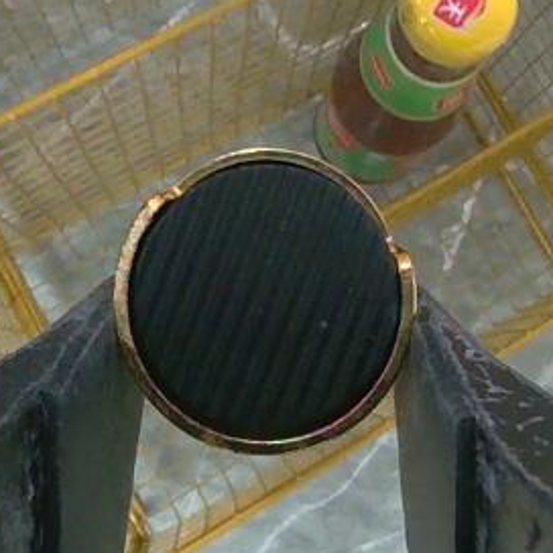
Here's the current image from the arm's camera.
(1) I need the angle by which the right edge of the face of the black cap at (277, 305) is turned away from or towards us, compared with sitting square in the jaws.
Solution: 3° away from us
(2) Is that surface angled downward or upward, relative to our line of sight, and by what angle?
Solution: 1° upward
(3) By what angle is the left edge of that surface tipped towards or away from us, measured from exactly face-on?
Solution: 1° towards us
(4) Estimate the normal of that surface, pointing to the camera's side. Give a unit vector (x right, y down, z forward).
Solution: x=0.01, y=-0.06, z=-1.00
